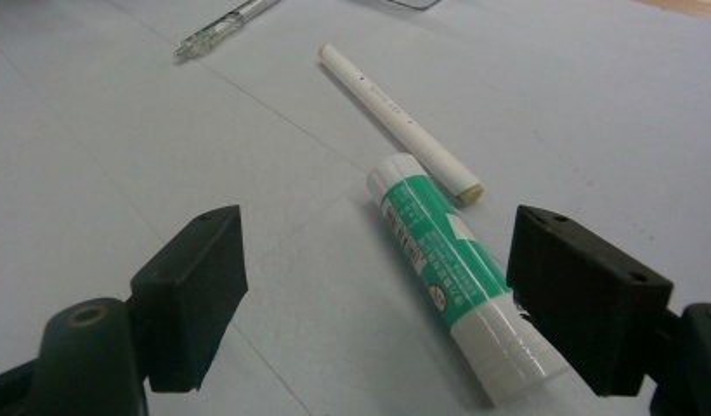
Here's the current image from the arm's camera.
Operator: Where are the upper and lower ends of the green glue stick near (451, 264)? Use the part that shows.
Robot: (386, 158) and (527, 391)
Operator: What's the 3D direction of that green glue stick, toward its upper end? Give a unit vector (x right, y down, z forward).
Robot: x=-0.36, y=-0.75, z=0.55
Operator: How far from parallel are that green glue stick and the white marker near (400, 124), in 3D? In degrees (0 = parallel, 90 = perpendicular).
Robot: 10 degrees
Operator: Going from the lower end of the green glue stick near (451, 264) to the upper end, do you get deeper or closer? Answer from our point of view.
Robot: deeper
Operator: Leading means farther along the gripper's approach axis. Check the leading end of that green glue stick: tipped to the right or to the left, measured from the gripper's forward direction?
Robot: to the left
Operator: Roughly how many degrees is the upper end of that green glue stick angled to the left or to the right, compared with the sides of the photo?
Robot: 31 degrees to the left
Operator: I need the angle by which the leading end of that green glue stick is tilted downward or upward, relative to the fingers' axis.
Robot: 35 degrees upward
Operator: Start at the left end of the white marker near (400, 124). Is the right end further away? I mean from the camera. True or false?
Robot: false
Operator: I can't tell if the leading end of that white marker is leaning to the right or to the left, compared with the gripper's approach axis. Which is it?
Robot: to the left
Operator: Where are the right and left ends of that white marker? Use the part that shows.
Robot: (477, 198) and (321, 49)
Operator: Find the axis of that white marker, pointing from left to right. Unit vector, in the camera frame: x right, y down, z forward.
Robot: x=0.51, y=0.67, z=-0.53
